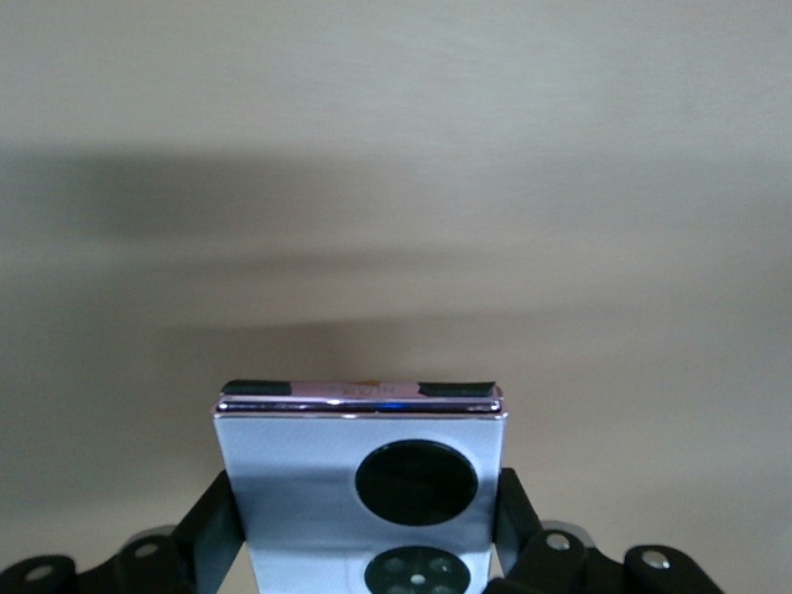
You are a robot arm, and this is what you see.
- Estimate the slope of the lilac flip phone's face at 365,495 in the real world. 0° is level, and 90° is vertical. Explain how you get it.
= Normal (right, down, forward): x=-0.07, y=0.39, z=-0.92
Up: x=0.17, y=0.31, z=-0.94
Result: 15°
